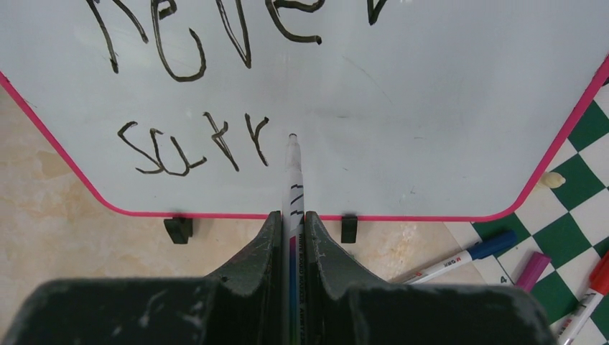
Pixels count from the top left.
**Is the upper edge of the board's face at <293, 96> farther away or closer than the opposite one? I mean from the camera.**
closer

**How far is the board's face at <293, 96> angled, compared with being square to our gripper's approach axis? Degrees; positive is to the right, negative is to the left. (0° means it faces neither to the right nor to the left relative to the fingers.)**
-4

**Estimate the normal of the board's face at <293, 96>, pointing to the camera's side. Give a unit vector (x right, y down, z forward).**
x=-0.07, y=0.71, z=-0.71

